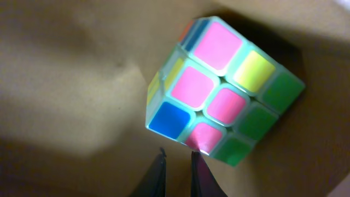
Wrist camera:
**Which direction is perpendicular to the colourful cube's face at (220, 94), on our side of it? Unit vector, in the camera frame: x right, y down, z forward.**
[0.08, 0.36, -0.93]

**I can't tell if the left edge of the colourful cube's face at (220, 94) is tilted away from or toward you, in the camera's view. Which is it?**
toward me

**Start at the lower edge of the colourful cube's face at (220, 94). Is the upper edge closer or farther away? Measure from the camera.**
closer

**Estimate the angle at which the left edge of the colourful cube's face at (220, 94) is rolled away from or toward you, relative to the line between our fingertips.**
4° toward me

